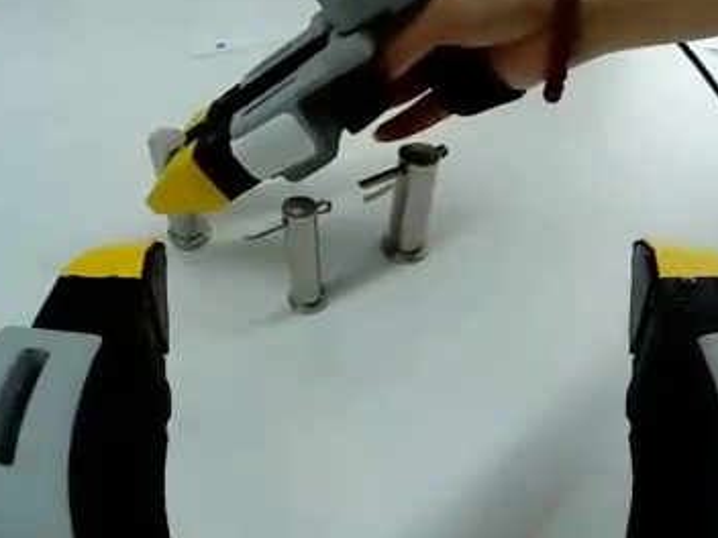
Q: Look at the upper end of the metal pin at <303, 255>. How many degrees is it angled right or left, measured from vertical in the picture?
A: left by 4°
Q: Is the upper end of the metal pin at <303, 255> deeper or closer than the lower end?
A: closer
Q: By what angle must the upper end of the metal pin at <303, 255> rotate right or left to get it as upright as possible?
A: 0°
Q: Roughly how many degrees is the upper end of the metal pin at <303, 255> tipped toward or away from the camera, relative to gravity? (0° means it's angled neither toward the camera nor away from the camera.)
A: 0°
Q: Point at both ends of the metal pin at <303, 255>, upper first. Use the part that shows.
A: <300, 196> and <307, 313>
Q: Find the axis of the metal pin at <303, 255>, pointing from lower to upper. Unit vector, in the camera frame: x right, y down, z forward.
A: [0.05, -0.63, -0.77]
